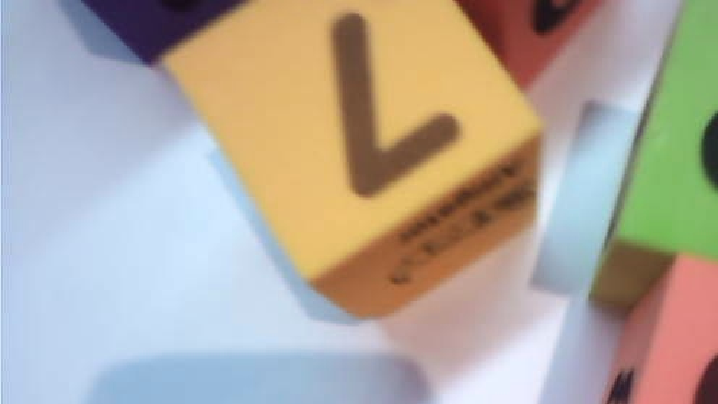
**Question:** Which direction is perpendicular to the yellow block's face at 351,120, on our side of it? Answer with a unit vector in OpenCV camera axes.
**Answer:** [-0.22, -0.32, -0.92]

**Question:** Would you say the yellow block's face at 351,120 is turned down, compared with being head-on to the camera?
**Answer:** no

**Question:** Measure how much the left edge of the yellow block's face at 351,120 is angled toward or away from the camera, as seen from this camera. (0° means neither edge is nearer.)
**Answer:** away by 14 degrees

